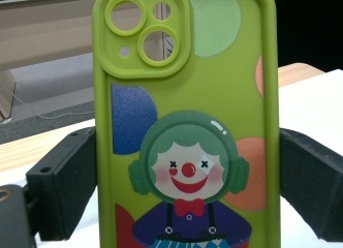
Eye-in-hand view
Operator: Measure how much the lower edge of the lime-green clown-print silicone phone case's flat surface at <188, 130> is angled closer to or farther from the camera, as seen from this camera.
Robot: Farther by 2°
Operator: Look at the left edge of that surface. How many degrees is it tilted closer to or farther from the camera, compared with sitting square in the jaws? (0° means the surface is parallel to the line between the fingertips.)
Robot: Farther by 3°
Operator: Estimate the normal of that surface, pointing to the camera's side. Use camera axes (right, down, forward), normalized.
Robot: x=-0.02, y=0.00, z=-1.00
